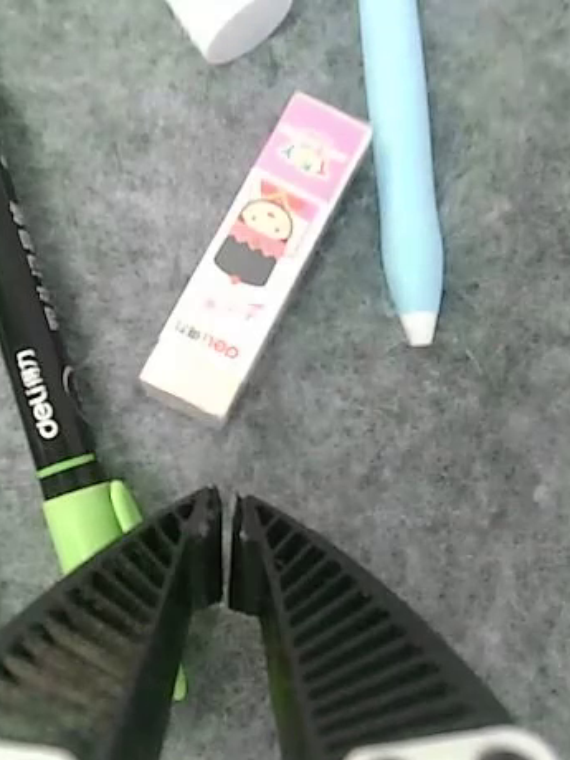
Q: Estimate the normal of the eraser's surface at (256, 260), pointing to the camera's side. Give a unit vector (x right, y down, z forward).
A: x=0.10, y=-0.15, z=-0.98
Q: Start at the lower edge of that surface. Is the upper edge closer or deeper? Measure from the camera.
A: deeper
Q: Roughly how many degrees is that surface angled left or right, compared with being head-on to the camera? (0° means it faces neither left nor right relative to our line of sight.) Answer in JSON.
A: {"direction": "right", "degrees": 4}
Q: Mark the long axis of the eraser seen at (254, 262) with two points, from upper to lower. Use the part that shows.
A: (342, 108) and (172, 405)
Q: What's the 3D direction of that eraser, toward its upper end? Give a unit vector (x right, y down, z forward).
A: x=0.47, y=-0.86, z=0.18
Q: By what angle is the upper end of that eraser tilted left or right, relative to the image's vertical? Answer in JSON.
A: {"direction": "right", "degrees": 30}
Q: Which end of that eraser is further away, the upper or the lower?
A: upper
